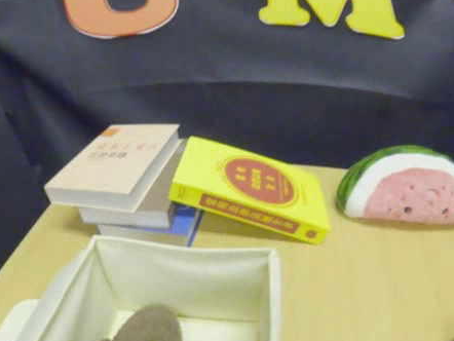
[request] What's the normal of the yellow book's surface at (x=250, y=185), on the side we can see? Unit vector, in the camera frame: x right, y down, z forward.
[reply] x=0.29, y=-0.79, z=-0.54
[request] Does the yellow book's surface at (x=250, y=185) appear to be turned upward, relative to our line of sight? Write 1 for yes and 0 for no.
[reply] 1
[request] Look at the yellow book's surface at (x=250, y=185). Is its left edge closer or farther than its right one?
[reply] Closer
